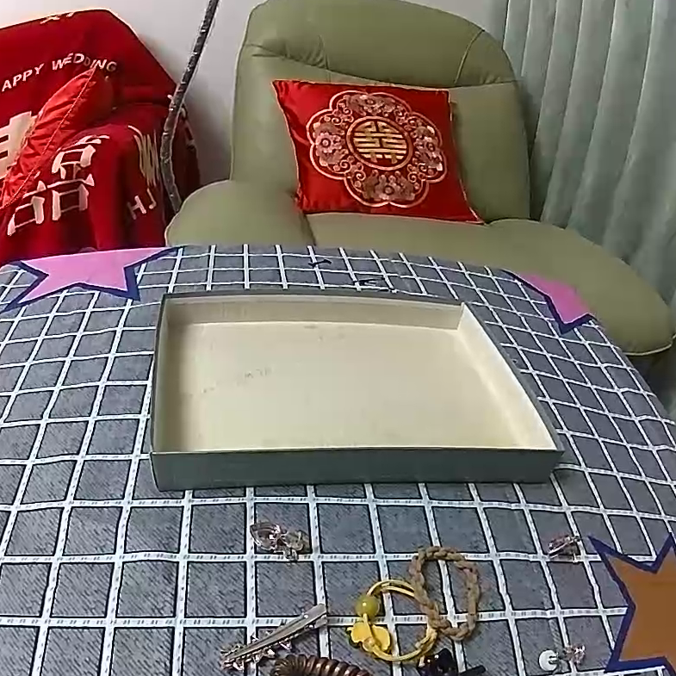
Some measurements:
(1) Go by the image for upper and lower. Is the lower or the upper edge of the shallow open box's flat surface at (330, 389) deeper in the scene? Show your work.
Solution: Normal (right, down, forward): x=0.16, y=-0.84, z=-0.52
Result: the upper edge
